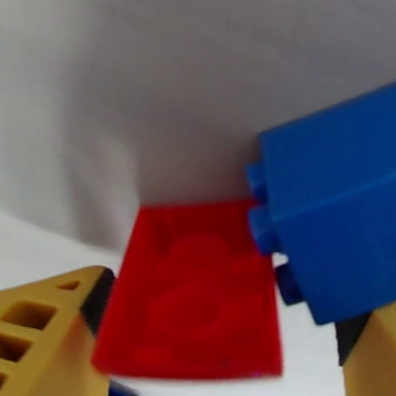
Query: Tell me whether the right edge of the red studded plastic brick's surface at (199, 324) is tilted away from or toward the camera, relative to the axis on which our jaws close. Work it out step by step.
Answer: Normal (right, down, forward): x=-0.16, y=-0.77, z=-0.62
Line between the fingertips: x=1.00, y=0.01, z=-0.03
Result: Toward
